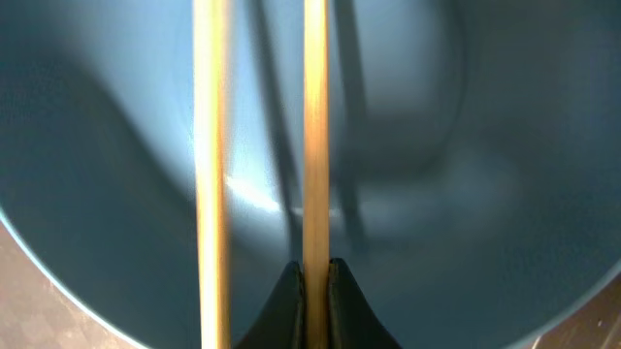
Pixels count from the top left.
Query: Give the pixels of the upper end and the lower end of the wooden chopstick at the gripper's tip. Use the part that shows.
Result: <316, 0> and <317, 348>
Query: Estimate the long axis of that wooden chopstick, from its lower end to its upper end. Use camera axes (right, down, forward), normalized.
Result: [0.00, -0.99, 0.13]
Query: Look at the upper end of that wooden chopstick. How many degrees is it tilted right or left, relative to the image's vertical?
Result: 0°
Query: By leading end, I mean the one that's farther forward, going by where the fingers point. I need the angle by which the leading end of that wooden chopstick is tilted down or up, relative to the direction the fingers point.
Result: 58° up
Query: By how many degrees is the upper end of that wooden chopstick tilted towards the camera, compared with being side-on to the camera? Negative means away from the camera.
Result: -10
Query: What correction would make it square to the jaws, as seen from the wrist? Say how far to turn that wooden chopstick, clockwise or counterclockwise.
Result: turn it 1° clockwise
